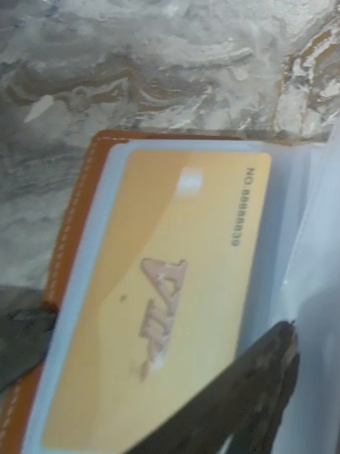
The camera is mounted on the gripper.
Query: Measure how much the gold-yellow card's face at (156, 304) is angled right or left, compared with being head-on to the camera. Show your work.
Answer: Normal (right, down, forward): [-0.67, -0.15, -0.73]
Result: 43 deg left
